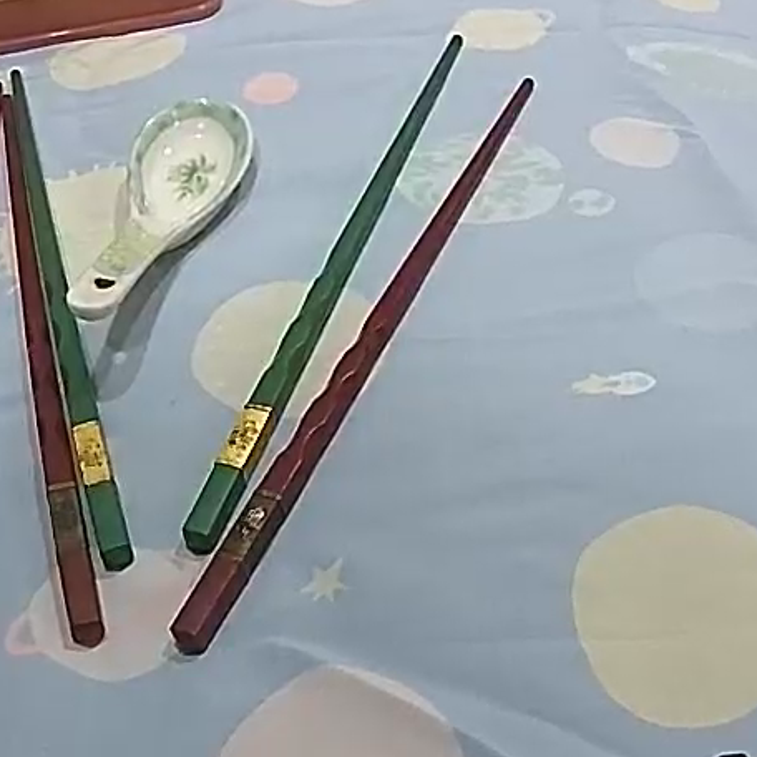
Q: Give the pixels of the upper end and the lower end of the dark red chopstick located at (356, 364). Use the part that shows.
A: (530, 79) and (180, 651)
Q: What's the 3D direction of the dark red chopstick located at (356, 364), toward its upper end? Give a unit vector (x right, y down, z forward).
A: (0.38, -0.65, 0.65)
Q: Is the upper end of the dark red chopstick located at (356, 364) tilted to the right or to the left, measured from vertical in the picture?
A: to the right
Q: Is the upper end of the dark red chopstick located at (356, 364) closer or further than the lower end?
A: further
